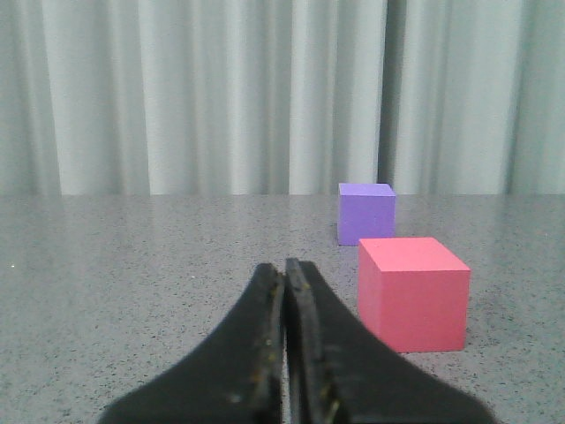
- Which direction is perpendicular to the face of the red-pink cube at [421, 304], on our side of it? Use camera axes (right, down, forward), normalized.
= (0.04, 0.30, -0.95)
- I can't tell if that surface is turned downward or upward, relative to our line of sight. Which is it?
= Down
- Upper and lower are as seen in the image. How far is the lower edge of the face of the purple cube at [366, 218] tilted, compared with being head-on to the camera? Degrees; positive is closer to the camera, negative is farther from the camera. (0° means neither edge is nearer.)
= -18
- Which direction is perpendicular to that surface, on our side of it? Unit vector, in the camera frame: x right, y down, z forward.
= (-0.08, 0.30, -0.95)
